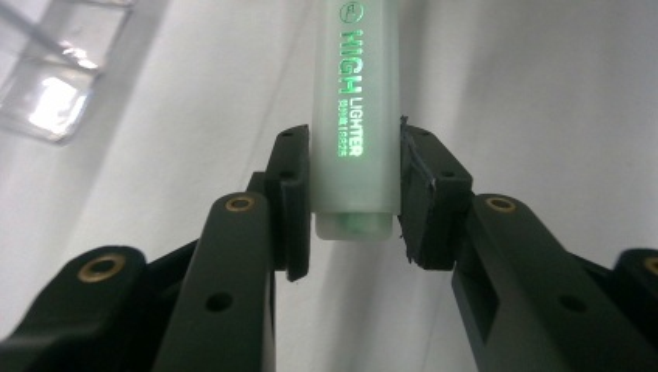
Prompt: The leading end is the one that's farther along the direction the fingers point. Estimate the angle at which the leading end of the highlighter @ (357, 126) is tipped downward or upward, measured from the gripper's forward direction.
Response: 62 degrees up

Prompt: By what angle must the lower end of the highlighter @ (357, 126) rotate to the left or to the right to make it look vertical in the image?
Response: 0 degrees

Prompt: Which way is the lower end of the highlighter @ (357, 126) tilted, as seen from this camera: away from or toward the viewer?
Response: toward

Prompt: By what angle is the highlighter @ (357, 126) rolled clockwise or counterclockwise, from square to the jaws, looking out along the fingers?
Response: 1 degree CW

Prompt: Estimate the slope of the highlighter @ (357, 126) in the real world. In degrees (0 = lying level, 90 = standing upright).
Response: 4 degrees

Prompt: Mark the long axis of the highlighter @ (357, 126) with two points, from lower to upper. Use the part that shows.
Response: (356, 239) and (358, 0)

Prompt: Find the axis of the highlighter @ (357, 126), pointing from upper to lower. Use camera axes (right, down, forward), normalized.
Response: x=-0.02, y=0.98, z=-0.18

